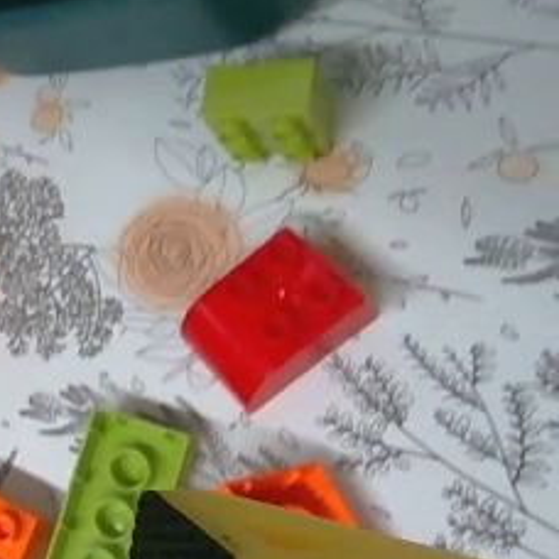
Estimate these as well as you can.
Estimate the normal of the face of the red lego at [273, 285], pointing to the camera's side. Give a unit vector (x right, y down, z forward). [-0.20, -0.26, -0.94]
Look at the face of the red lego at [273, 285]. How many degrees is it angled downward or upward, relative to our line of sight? 15 deg upward.
